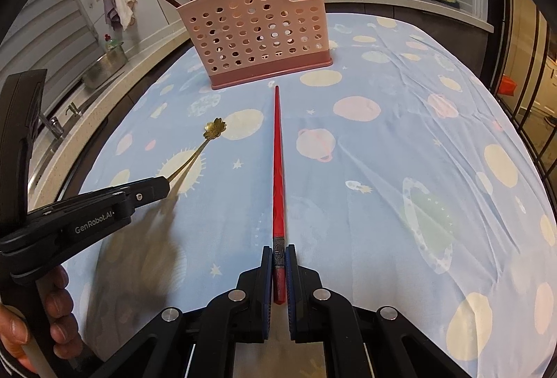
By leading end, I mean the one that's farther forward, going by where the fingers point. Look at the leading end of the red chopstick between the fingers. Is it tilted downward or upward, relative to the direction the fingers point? Up
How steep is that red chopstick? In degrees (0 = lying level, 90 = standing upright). 4°
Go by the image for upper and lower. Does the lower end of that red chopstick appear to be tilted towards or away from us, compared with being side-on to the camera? Towards
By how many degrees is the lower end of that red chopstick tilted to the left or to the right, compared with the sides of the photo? 1° right
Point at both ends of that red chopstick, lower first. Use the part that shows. (279, 304) and (277, 85)
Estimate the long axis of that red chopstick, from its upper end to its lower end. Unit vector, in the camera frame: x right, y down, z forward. [0.01, 0.79, -0.62]
